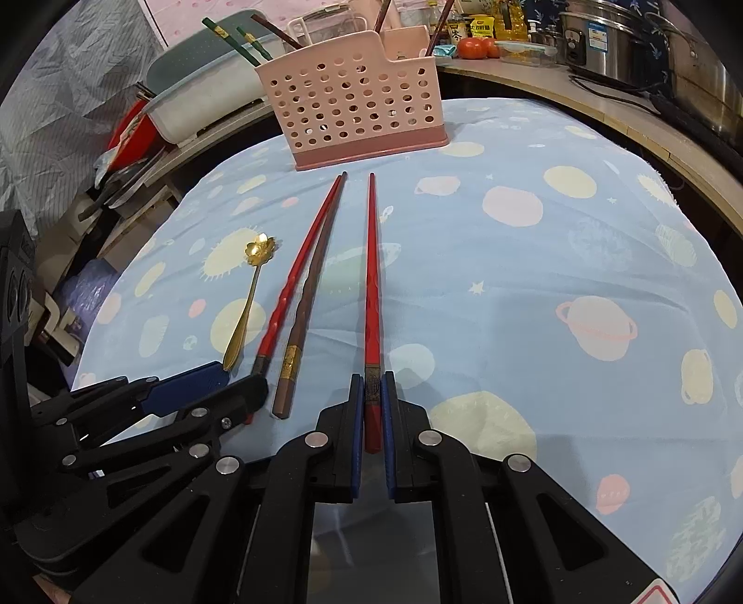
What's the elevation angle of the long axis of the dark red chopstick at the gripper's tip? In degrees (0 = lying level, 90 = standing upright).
2°
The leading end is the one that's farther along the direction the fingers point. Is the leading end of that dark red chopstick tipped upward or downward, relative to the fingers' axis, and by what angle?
Up by 37°
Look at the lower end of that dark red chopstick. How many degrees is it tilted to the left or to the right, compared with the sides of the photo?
0°
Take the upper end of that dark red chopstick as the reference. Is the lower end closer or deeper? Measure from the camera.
Closer
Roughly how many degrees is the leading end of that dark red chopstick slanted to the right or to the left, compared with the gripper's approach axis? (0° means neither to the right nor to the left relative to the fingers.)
0°
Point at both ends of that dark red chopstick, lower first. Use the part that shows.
[372, 453] and [372, 173]
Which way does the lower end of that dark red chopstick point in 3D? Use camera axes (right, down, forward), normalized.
[0.00, 0.76, -0.65]
